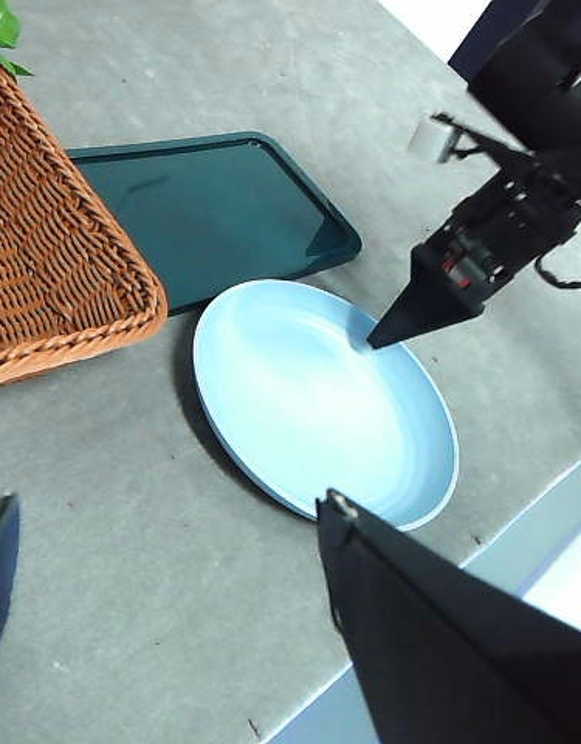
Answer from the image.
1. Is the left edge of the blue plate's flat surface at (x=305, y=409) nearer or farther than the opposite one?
nearer
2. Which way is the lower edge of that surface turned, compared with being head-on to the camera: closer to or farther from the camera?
closer to the camera
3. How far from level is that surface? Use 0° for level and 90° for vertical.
1°
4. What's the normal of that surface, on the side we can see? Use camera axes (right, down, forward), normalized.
[0.49, -0.57, -0.66]
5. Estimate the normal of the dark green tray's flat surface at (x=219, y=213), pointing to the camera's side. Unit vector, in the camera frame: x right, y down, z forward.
[0.50, -0.57, -0.65]
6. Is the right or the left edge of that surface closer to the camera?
the left edge
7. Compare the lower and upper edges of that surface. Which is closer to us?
the lower edge
